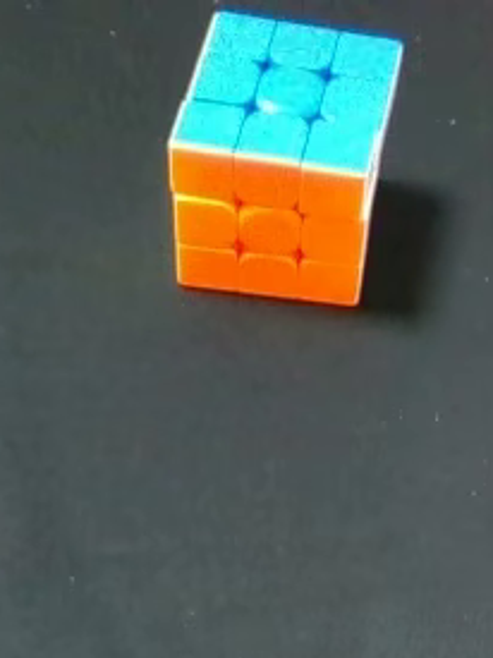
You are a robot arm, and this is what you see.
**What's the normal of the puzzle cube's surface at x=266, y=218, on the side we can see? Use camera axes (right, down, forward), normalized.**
x=-0.15, y=0.79, z=-0.60

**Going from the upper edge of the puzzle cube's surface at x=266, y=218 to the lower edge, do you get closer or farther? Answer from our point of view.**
farther

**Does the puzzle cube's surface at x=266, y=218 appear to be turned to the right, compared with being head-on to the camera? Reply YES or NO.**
NO

